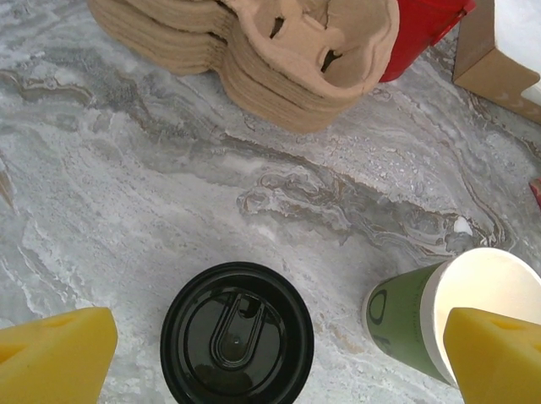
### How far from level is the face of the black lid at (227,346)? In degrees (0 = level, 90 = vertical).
5°

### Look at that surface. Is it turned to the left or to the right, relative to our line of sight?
right

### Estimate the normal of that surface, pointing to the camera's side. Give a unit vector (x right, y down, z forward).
(0.30, -0.26, -0.92)

